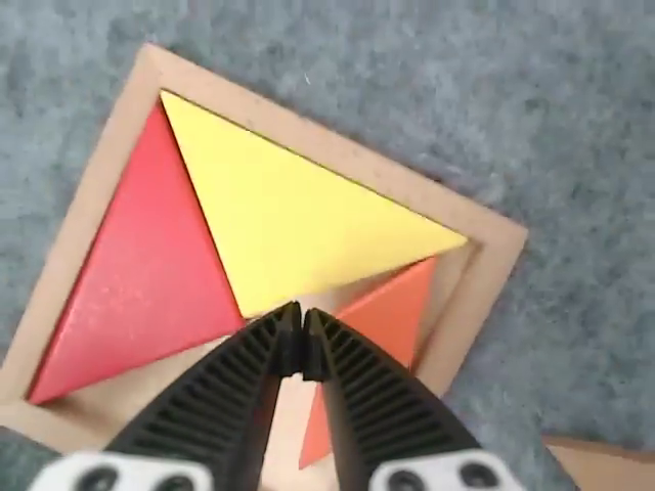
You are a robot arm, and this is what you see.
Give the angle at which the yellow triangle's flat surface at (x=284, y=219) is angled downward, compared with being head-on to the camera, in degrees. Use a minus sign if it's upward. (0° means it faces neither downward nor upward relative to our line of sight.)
1
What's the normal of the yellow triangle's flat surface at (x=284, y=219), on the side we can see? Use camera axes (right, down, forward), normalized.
(-0.02, 0.07, -1.00)
